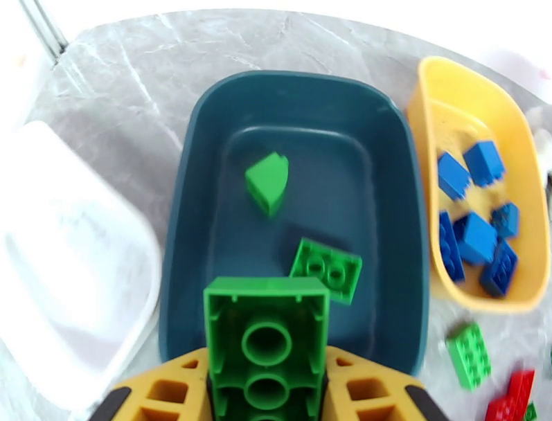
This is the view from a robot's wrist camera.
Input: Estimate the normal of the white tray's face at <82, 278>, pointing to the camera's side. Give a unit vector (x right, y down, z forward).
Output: x=0.04, y=-0.30, z=-0.95
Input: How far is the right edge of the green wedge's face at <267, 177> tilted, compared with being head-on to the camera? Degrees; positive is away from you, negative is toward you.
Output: 1
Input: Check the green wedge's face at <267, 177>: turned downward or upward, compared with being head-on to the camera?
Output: upward
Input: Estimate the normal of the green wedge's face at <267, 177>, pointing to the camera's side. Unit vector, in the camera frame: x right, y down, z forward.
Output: x=0.04, y=-0.29, z=-0.96
